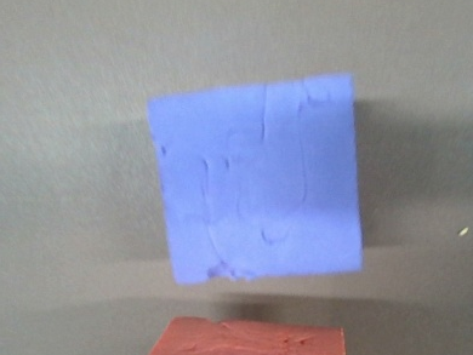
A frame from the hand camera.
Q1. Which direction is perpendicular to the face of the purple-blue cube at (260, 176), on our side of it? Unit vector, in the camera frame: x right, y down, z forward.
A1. [-0.10, 0.05, -0.99]

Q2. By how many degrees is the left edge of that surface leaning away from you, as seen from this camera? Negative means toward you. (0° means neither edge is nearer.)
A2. 3

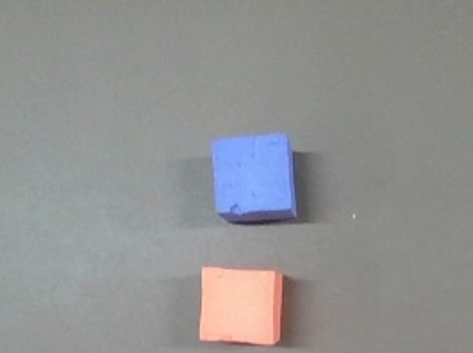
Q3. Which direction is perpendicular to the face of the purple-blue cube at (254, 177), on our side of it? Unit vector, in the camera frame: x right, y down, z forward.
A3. [-0.12, -0.16, -0.98]

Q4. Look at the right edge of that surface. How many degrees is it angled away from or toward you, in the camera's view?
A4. 5° toward me

